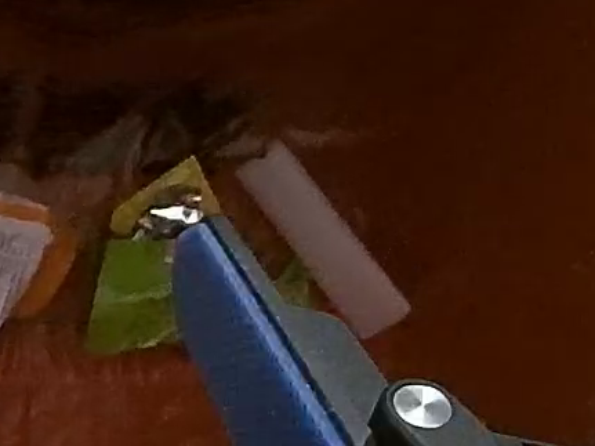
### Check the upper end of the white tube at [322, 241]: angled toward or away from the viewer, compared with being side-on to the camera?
Toward.

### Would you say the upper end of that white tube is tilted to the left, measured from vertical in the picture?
Yes.

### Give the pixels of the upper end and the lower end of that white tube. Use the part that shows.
[249, 153] and [392, 329]

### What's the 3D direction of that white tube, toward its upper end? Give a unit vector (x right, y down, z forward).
x=-0.64, y=-0.75, z=-0.15

